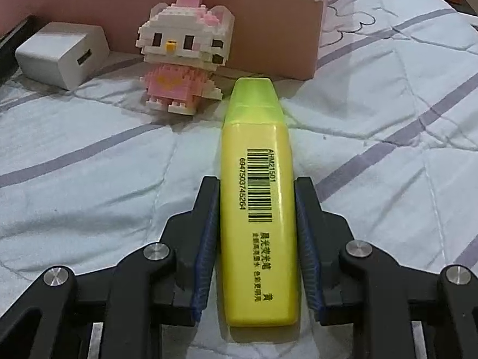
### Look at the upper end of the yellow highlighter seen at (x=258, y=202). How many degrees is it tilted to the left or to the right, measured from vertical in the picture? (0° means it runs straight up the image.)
2 degrees left.

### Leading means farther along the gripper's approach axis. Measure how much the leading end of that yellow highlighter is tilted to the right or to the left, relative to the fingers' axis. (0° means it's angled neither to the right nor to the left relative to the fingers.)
2 degrees left.

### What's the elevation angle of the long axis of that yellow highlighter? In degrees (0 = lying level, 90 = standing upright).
7 degrees.

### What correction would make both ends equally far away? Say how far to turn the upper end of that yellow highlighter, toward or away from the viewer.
Turn it 29 degrees toward the viewer.

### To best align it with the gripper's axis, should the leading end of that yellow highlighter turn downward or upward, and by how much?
Turn it 33 degrees down.

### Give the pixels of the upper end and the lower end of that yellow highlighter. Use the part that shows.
(x=252, y=77) and (x=263, y=326)

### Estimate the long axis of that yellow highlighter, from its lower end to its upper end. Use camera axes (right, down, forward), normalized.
[-0.01, -0.87, 0.49]

